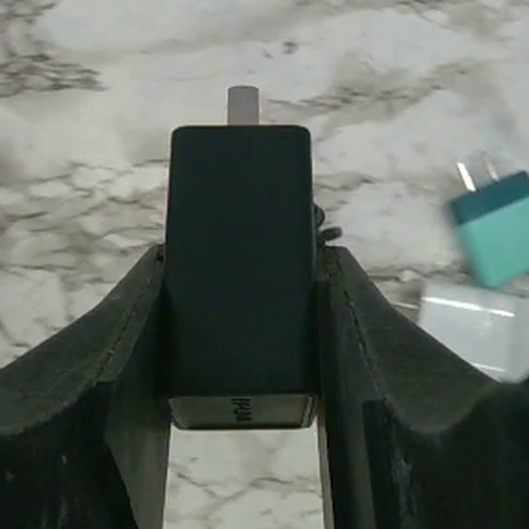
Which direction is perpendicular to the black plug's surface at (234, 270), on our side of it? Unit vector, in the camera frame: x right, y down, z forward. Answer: (-0.04, -0.31, -0.95)
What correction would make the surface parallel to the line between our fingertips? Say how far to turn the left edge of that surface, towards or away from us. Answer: Turn it 1° away from us.
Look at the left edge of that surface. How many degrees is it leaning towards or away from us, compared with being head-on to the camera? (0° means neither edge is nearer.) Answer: 5° away from us.
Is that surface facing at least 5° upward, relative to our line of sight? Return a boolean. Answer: True
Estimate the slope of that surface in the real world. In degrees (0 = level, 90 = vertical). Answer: 18°.
